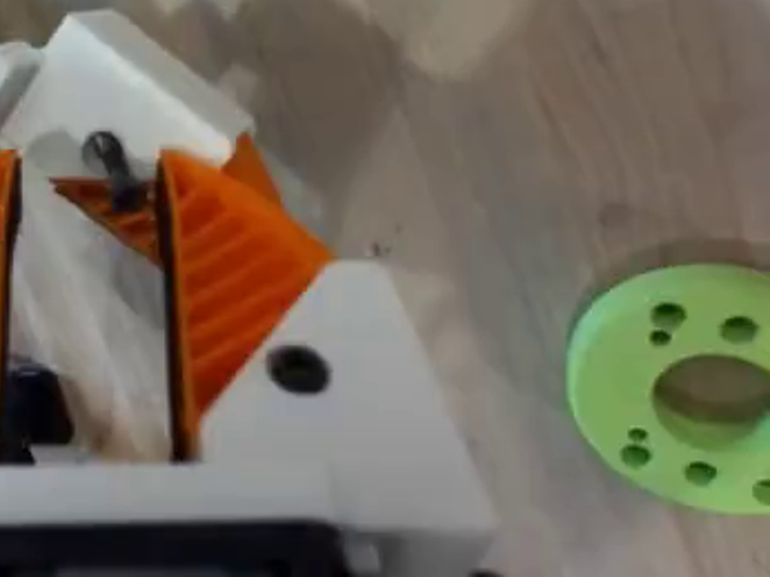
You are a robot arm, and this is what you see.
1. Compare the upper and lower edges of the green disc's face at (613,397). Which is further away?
lower
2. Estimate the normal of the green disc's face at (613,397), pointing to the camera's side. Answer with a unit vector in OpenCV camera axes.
x=-0.20, y=0.42, z=-0.89
